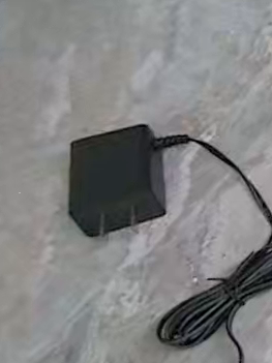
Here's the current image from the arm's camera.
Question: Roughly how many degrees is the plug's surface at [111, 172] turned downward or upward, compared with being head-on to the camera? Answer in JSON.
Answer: {"direction": "up", "degrees": 39}

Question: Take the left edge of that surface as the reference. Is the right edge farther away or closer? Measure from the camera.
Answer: Closer

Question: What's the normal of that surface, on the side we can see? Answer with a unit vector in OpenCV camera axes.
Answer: x=-0.37, y=-0.57, z=-0.74

